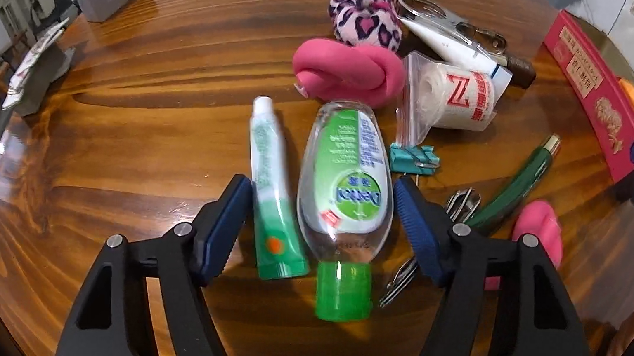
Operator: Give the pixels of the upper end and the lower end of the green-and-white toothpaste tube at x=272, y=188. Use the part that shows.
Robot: x=264, y=95 and x=284, y=278
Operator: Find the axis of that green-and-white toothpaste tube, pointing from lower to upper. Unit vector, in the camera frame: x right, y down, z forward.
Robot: [-0.17, -0.93, 0.33]
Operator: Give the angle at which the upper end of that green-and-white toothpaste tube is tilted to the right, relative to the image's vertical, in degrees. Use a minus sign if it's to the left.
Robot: -6
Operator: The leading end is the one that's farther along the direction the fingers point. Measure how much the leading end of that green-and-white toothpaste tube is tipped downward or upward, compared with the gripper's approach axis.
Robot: 40 deg upward.
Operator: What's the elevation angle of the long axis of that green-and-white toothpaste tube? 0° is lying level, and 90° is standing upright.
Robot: 3 deg.
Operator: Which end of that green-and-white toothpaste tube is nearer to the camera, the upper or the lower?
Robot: The lower end.
